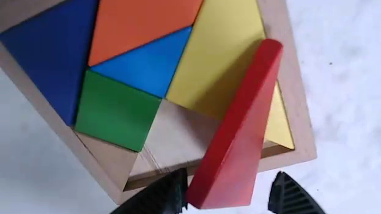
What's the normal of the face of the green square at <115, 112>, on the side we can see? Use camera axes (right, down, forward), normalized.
x=-0.07, y=0.54, z=-0.84
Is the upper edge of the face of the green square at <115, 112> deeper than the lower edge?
Nope
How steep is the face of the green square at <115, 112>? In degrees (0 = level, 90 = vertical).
1°
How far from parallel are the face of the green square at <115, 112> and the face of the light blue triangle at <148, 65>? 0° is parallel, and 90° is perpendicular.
1°
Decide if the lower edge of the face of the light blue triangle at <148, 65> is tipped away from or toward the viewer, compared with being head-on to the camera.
Away
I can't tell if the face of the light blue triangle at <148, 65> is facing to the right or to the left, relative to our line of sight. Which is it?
Left
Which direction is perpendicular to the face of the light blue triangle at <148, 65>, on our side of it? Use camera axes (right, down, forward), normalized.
x=-0.08, y=0.55, z=-0.83
